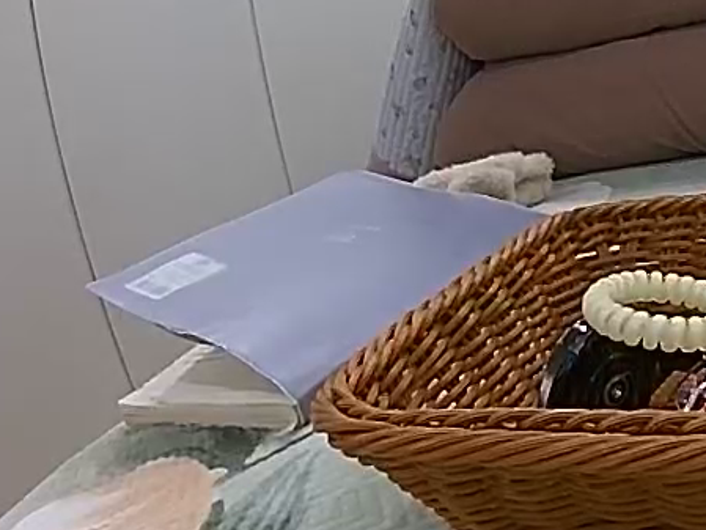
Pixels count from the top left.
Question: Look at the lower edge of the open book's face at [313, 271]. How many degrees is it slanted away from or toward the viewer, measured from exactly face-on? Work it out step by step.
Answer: Normal (right, down, forward): x=-0.04, y=-0.92, z=-0.40
Result: Toward by 66°

